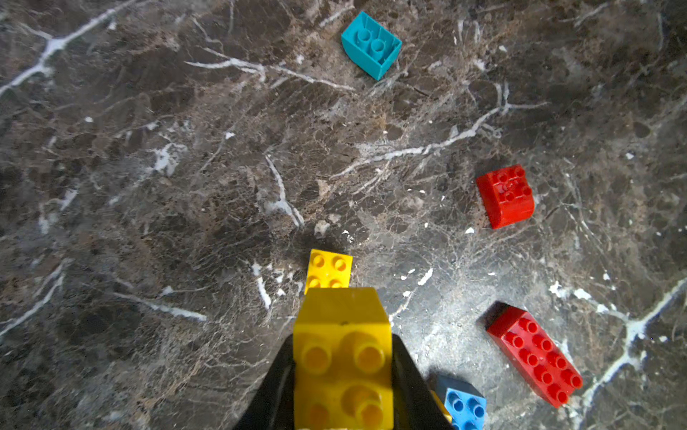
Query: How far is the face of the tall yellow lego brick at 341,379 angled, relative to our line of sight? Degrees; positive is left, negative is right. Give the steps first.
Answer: Normal (right, down, forward): [0.02, -0.10, -0.99]
Result: -1
